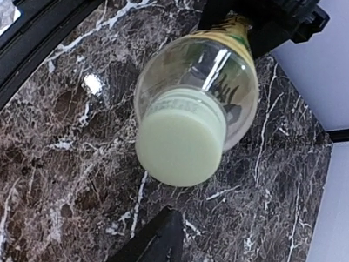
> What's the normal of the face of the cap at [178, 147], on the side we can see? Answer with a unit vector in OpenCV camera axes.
[-0.12, 0.46, -0.88]
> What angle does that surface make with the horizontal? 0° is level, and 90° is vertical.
52°
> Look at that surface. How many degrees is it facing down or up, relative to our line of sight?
31° down
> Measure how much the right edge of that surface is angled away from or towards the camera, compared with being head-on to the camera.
7° towards the camera
